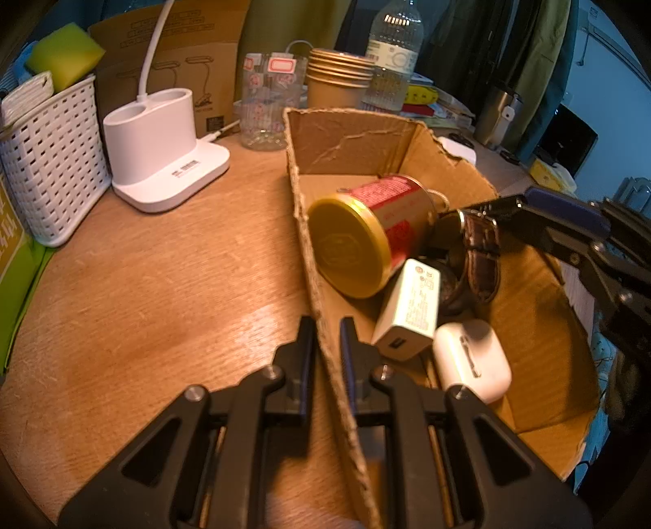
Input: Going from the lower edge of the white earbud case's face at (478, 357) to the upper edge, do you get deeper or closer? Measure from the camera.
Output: deeper
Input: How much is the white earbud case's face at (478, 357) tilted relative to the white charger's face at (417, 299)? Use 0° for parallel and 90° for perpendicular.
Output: 8 degrees
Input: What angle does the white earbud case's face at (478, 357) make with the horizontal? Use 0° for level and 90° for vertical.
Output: 7 degrees
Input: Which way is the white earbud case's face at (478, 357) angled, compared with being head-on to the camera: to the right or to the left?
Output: to the right
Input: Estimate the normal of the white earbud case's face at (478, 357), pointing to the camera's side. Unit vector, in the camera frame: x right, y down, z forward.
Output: x=0.13, y=-0.69, z=-0.71
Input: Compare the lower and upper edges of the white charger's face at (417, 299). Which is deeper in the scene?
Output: the upper edge
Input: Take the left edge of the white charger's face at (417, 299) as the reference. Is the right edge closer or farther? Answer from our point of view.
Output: farther
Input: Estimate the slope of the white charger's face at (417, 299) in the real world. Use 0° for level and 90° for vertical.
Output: 2 degrees
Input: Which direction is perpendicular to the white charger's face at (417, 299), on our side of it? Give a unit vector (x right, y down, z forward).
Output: x=0.17, y=-0.59, z=-0.79
